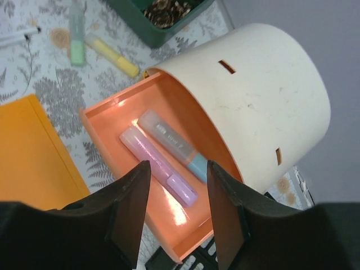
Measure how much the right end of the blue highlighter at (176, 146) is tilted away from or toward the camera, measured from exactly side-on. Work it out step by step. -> Ends: right (211, 177); left (142, 115)
Axis, left to right (right, down, forward): [0.73, 0.67, 0.09]
Result: away by 7°
